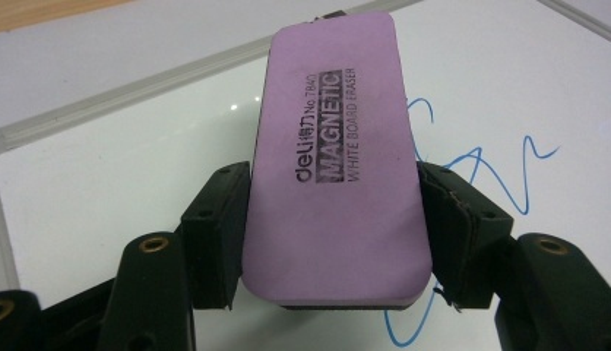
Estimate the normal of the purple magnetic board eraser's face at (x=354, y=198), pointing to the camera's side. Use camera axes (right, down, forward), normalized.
x=-0.08, y=-0.39, z=-0.92
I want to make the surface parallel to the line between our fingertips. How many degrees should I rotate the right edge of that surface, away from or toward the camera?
Turn it 5 degrees away from the camera.
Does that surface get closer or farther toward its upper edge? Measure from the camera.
Farther.
